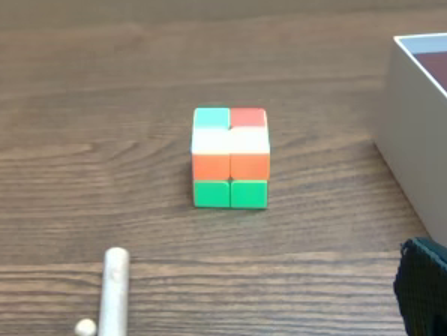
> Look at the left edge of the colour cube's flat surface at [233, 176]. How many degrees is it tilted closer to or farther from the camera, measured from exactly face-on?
0°
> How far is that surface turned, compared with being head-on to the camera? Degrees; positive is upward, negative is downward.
-43
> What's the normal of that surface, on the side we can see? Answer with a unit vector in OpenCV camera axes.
x=-0.01, y=0.67, z=-0.75
